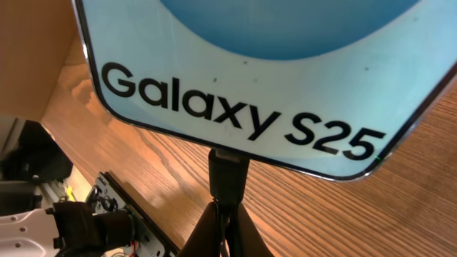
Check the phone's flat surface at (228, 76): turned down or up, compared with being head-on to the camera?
down
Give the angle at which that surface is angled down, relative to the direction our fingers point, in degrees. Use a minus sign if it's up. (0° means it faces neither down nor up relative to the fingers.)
10
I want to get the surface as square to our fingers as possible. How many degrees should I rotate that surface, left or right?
turn it right by 10°
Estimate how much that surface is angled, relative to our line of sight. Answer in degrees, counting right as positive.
-11
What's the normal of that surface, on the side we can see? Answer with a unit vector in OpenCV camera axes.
x=-0.18, y=0.55, z=-0.81
